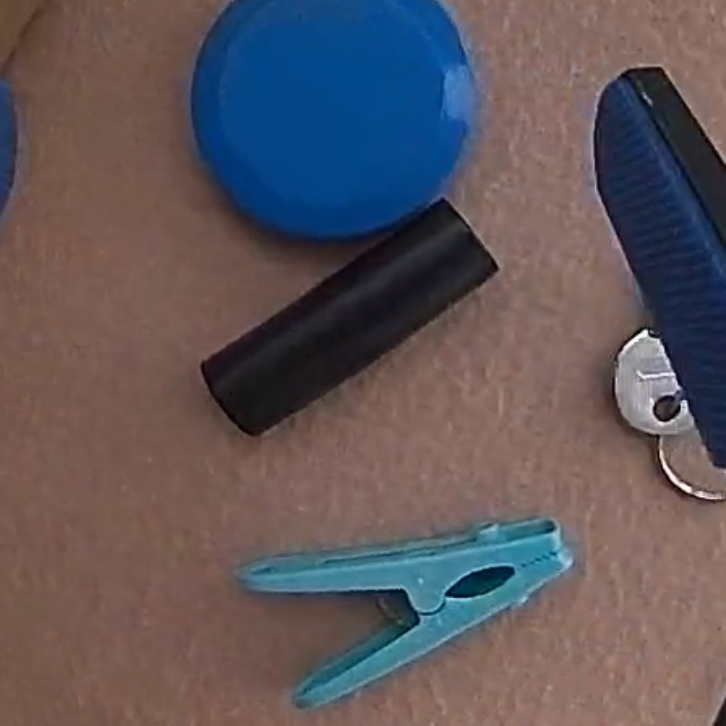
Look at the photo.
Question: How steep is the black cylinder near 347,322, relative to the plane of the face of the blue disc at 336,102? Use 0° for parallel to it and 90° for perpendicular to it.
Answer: 1°.

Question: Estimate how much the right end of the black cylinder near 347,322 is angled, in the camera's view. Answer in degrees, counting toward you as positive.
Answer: 8

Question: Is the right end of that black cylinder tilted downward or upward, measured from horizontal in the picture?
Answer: Up.

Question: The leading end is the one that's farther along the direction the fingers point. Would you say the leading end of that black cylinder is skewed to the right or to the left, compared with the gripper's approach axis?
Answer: Right.

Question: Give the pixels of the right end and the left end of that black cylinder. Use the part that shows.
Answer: 473,229 and 218,408

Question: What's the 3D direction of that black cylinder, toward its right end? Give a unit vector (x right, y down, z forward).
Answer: [0.80, -0.59, -0.15]

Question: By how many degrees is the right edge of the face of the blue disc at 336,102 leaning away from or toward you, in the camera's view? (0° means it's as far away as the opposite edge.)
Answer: Toward by 7°.

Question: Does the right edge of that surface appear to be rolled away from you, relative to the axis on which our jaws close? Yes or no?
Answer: No.

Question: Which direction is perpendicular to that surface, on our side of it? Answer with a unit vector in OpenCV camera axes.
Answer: [-0.09, 0.11, -0.99]

